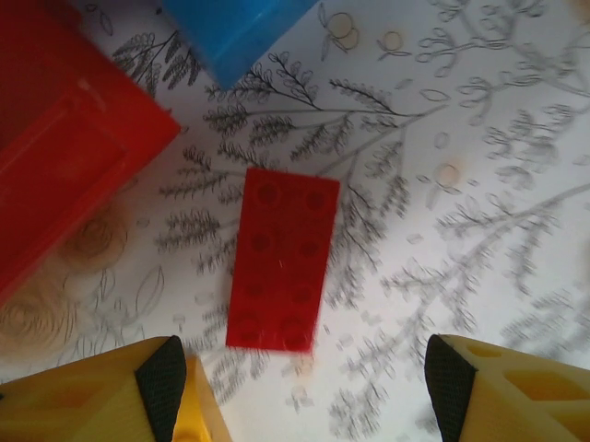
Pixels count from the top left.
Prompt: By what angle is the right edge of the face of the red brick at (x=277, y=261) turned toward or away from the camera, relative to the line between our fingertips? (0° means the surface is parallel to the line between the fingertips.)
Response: 3° away

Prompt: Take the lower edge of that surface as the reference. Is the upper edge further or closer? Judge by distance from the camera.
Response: closer

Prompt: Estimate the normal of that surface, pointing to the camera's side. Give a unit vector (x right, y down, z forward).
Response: [0.03, 0.16, -0.99]

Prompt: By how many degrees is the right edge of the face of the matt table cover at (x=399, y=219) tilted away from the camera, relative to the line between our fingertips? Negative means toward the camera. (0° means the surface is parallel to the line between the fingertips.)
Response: 5

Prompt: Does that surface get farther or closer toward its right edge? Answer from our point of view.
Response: farther

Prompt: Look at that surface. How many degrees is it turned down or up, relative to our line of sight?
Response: 9° down

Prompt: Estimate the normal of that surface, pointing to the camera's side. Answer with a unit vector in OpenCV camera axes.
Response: [0.07, 0.15, -0.99]

